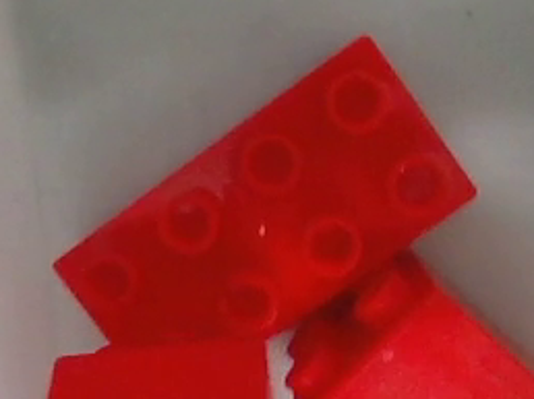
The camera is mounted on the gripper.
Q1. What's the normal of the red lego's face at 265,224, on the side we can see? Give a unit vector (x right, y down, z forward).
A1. x=-0.04, y=0.10, z=-0.99

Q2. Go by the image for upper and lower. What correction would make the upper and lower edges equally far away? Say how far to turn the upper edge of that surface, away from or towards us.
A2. Turn it 7° away from us.

